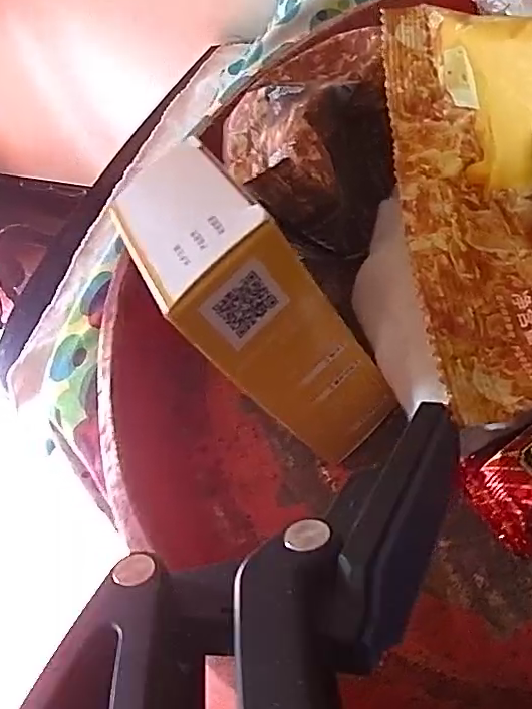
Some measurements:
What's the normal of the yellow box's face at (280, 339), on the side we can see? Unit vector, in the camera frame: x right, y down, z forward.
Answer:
[0.45, 0.56, -0.69]
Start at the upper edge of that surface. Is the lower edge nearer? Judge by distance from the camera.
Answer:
no
